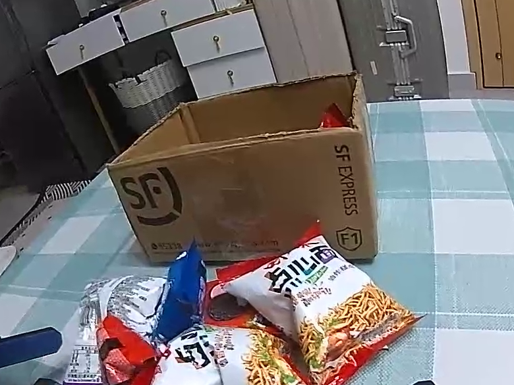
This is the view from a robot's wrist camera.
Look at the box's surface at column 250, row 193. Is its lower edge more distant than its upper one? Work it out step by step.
Normal (right, down, forward): [-0.27, 0.49, -0.83]
Result: yes
